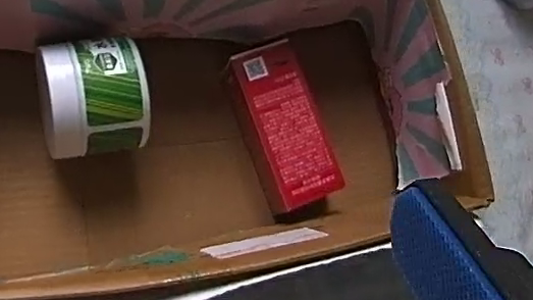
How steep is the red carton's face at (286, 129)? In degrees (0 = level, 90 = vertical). 6 degrees.
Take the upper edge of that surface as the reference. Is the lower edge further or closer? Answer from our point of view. Closer.
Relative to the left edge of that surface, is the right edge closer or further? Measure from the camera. Further.
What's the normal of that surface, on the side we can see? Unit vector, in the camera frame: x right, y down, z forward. x=0.21, y=-0.16, z=-0.96
